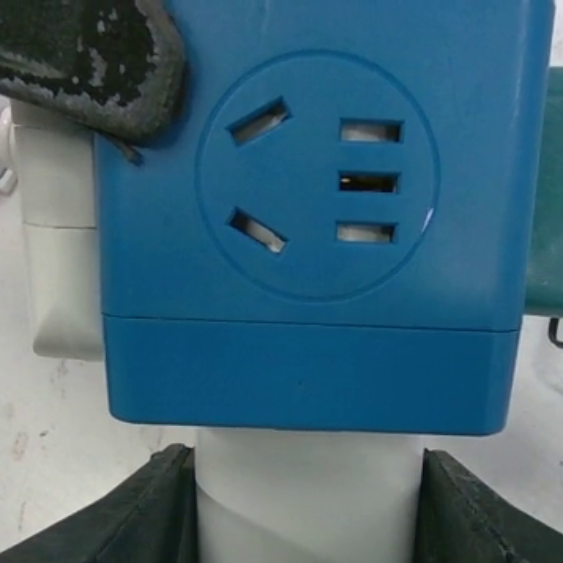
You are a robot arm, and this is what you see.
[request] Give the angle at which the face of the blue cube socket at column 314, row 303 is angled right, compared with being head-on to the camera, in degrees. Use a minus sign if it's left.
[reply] -1
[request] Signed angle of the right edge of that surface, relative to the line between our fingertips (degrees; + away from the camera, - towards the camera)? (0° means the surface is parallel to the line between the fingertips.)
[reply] -1
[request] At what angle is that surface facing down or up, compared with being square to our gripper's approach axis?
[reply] Up by 34 degrees.
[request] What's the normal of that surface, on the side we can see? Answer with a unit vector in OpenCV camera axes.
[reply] (-0.07, 0.13, -0.99)
